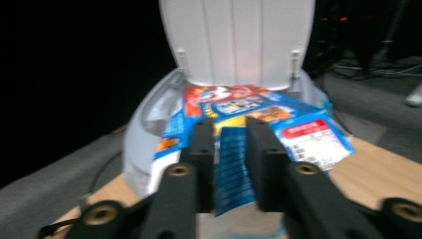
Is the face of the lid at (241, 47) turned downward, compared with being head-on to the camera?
yes

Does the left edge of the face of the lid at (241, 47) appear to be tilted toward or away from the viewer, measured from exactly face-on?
away

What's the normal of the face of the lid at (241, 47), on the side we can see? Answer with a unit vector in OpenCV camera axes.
[-0.36, 0.56, -0.75]

